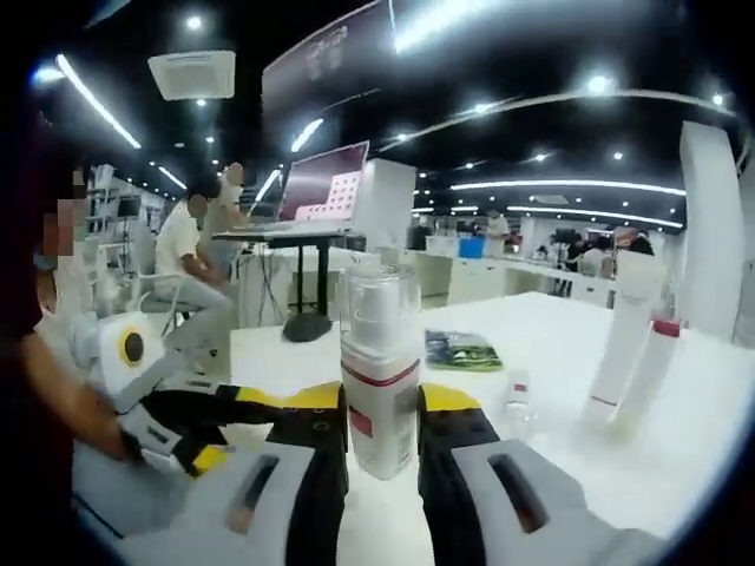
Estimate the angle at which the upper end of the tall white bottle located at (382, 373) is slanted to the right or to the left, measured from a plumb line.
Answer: 6 degrees left
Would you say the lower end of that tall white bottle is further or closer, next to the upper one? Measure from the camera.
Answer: Further
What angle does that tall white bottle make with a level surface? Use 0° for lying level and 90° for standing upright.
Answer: 84 degrees
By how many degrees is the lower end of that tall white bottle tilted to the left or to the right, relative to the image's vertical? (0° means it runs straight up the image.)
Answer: 2 degrees right
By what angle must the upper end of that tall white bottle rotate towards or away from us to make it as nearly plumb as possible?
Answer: 0 degrees
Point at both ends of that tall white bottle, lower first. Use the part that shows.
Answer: (385, 479) and (379, 265)
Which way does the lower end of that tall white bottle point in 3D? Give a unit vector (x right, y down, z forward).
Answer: [0.03, 0.98, 0.17]
